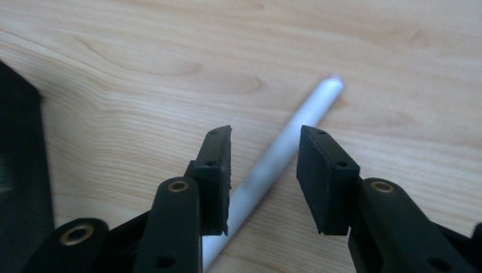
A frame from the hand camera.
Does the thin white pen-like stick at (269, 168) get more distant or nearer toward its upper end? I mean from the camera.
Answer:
More distant
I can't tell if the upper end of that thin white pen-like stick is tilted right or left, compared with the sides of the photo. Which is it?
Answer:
Right
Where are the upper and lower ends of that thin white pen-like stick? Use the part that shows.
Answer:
(335, 74) and (200, 265)
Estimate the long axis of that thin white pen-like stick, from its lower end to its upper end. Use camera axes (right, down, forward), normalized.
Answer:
[0.59, -0.76, 0.25]
